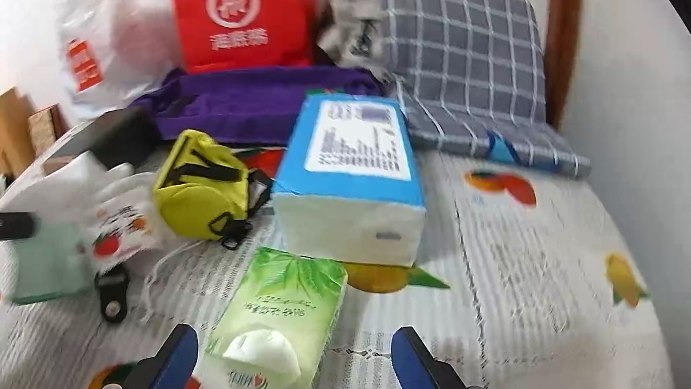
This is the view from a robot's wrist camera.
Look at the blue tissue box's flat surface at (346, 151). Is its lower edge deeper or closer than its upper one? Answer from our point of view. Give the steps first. Normal (right, down, forward): (0.05, -0.78, -0.63)
Result: closer
